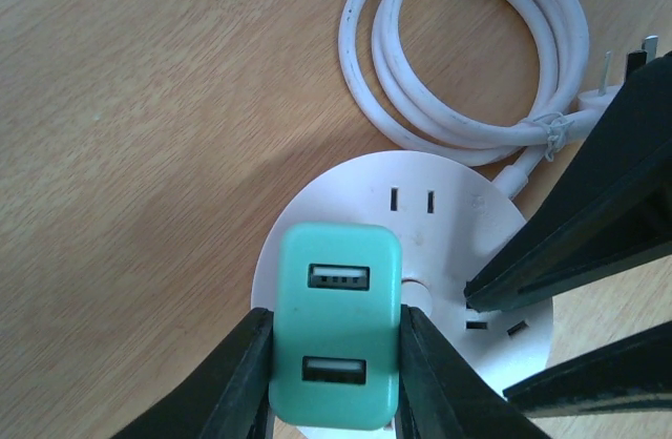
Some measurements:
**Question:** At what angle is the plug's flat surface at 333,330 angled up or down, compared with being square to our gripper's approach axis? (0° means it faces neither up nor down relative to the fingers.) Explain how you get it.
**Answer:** Normal (right, down, forward): (-0.02, -0.10, -1.00)
Fingers: (0.01, -0.51, 0.86)
Result: up by 36 degrees

